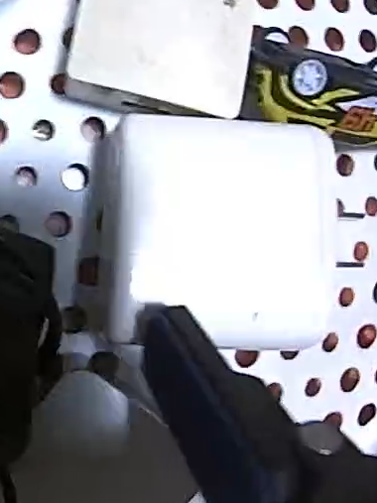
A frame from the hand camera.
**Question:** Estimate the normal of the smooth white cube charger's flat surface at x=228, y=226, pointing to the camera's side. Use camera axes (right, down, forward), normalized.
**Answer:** x=0.27, y=-0.06, z=-0.96

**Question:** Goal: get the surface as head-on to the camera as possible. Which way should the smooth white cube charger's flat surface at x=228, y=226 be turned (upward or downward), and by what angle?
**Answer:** turn it 6° downward

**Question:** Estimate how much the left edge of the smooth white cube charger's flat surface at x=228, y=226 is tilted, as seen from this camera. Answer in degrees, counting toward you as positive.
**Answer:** 19

